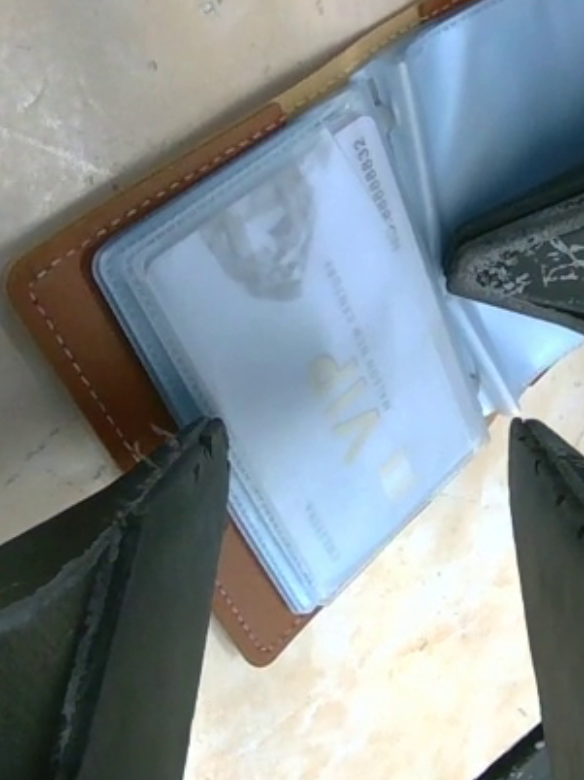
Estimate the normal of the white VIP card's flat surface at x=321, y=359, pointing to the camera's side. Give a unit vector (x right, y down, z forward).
(0.58, 0.27, -0.76)
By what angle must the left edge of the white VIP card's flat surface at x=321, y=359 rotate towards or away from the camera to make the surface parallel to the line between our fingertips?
Turn it away from the camera by 41°.
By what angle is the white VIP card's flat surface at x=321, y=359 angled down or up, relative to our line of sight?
Down by 18°.
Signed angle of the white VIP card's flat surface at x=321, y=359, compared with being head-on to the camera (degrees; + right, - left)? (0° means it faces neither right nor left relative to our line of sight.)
39
